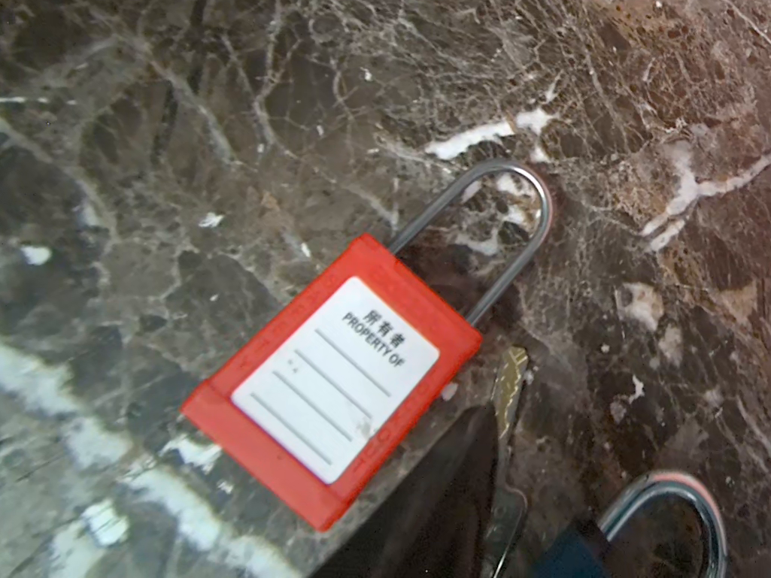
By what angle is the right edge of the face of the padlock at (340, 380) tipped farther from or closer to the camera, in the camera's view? 9 degrees closer.
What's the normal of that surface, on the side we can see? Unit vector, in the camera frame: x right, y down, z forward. [-0.10, -0.13, -0.99]
